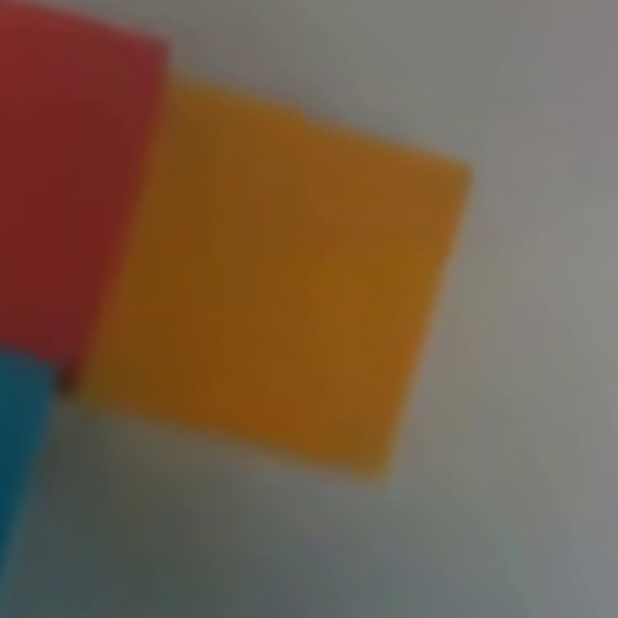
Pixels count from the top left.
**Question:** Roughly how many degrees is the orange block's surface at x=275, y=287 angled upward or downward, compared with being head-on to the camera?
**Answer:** up by 1 degree

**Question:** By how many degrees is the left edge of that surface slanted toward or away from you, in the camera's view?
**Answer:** toward by 19 degrees

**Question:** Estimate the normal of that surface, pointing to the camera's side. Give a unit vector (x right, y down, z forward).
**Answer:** (0.34, -0.01, -0.94)

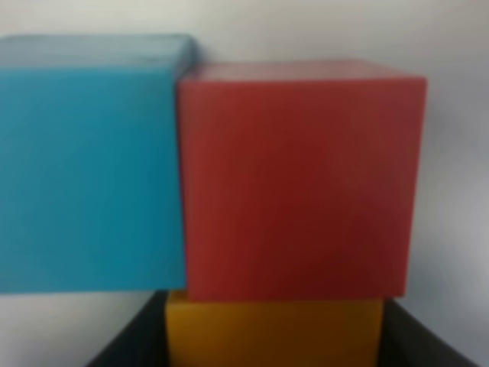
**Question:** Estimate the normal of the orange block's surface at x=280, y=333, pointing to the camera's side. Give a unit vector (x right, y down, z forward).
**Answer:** (0.05, 0.39, -0.92)

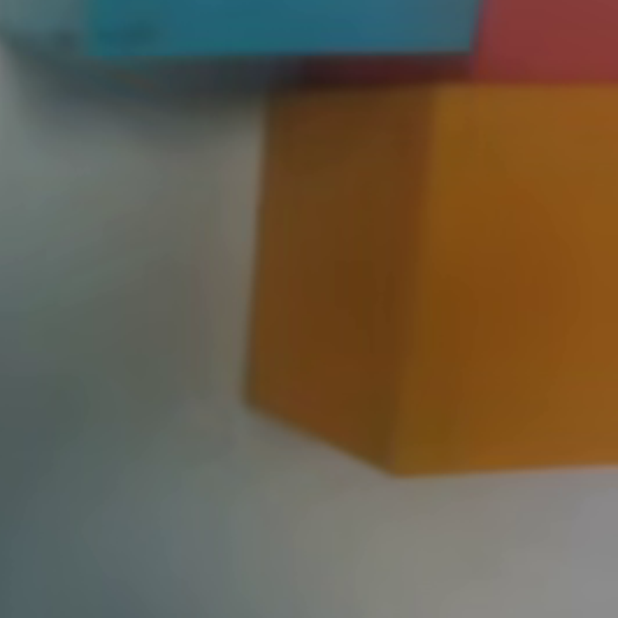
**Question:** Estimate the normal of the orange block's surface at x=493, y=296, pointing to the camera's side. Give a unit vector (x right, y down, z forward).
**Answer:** (0.42, 0.15, -0.89)

